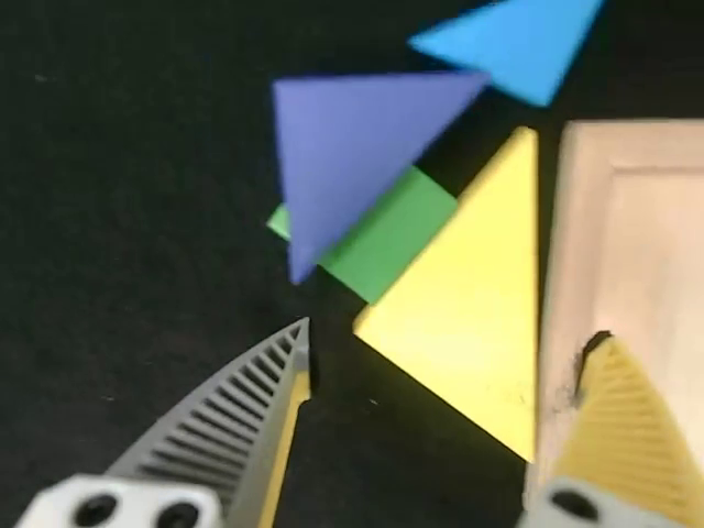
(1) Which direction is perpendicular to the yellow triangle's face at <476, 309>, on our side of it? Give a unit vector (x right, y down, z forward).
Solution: x=0.02, y=0.31, z=-0.95
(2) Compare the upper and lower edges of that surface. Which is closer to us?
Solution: the upper edge
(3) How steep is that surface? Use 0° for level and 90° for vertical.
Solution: 2°
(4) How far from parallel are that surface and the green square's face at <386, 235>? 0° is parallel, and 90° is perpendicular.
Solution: 5°
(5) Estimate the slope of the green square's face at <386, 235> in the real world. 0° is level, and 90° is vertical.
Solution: 6°
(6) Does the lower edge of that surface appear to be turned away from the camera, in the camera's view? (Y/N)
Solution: Y
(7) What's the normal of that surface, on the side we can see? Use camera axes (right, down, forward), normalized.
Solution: x=0.06, y=0.39, z=-0.92
